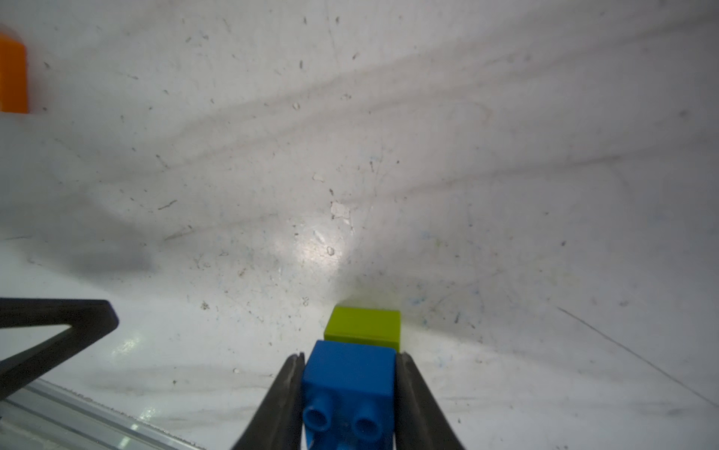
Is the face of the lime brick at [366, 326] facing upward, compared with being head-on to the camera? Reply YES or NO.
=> YES
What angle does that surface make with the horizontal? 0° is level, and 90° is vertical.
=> 87 deg
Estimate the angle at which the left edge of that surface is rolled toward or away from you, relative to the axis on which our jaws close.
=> 2 deg away from me
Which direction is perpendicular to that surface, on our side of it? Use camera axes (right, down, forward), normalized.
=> x=-0.02, y=-0.94, z=-0.34
